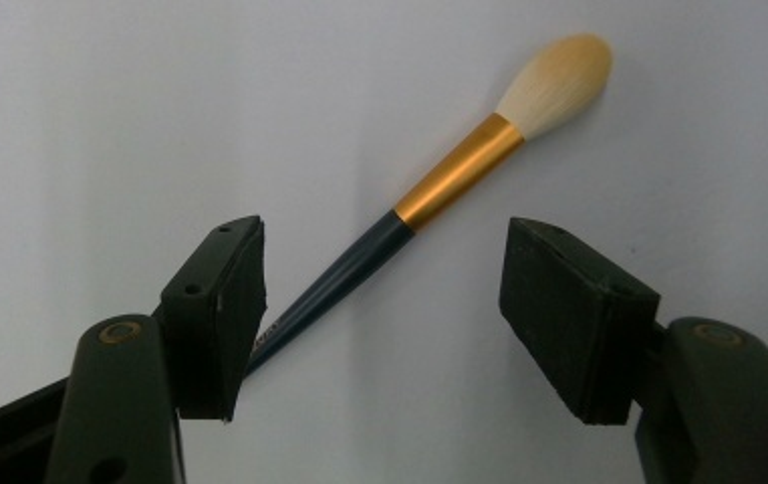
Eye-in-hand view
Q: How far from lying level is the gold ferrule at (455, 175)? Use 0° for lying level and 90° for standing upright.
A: 1 degree
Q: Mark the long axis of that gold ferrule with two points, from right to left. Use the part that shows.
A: (511, 124) and (403, 221)
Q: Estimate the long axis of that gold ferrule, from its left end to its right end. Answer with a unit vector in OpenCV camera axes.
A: x=0.74, y=-0.66, z=-0.16
